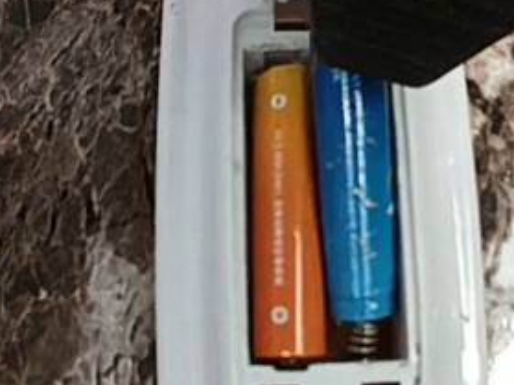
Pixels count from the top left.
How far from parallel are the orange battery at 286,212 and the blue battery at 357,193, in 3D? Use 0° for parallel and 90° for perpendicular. 5 degrees.
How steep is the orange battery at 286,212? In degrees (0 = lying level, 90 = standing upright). 1 degree.
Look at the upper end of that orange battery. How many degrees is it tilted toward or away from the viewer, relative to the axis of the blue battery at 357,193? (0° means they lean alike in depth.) Away by 5 degrees.
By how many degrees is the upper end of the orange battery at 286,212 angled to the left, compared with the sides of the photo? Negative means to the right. 4
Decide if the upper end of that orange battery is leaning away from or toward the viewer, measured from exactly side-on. Away.
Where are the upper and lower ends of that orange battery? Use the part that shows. 277,65 and 296,359
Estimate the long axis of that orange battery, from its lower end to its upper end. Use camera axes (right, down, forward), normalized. (-0.05, -0.97, 0.23)
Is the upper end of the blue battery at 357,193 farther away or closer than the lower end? Farther away.
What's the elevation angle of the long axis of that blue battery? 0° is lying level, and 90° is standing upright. 6 degrees.
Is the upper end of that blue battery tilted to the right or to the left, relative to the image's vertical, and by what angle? Left by 2 degrees.
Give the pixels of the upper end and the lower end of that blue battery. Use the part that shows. 352,61 and 362,325
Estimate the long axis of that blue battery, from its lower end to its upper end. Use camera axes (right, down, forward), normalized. (-0.02, -0.99, 0.14)
